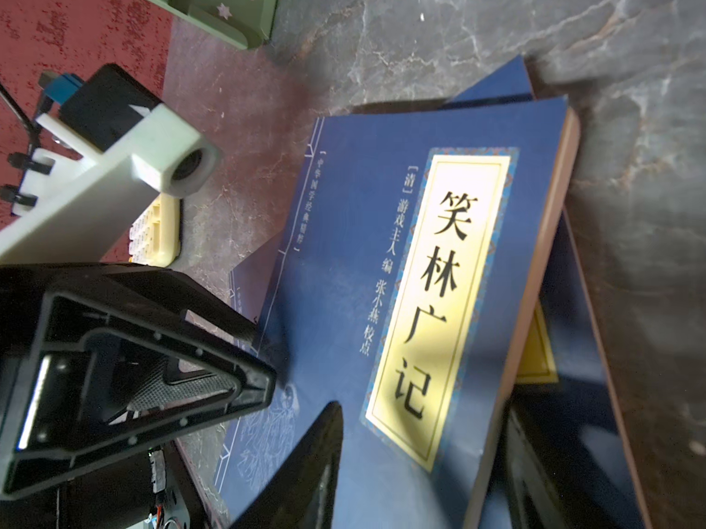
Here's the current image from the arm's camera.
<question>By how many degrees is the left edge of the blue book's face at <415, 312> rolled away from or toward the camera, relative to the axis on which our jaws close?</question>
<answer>Away from the camera by 38 degrees</answer>
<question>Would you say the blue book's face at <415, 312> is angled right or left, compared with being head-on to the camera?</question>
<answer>Left</answer>
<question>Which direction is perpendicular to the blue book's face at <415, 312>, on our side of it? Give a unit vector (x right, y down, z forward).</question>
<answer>[-0.76, -0.15, -0.63]</answer>
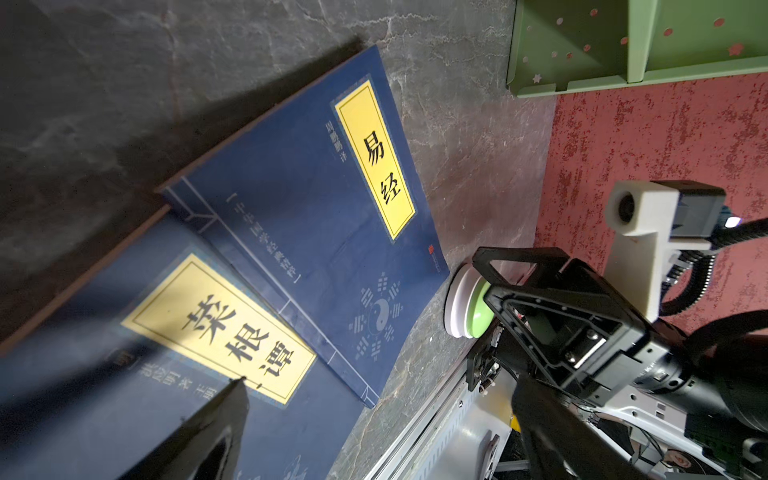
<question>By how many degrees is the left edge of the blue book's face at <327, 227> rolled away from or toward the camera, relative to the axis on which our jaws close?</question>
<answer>Toward the camera by 49 degrees</answer>
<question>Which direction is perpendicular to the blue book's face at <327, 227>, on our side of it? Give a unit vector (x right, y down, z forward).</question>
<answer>[0.76, 0.16, -0.63]</answer>
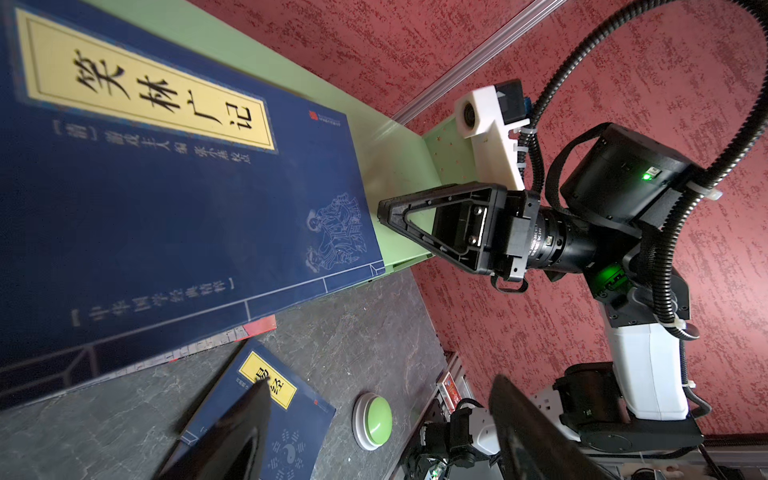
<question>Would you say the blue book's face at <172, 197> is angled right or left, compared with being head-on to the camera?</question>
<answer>Right</answer>
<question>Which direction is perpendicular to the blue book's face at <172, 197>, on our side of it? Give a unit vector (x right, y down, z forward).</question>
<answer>[0.79, -0.31, -0.53]</answer>
